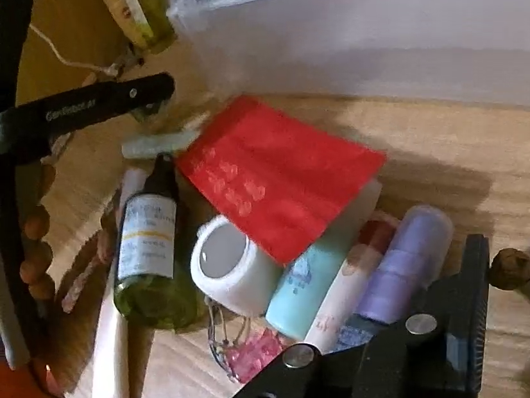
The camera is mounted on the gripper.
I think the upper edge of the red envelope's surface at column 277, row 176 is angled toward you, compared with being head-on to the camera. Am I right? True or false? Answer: False.
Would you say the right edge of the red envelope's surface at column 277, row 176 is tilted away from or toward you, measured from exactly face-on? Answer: Toward.
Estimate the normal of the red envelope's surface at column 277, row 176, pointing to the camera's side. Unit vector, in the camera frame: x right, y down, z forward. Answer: (-0.51, -0.61, -0.60)
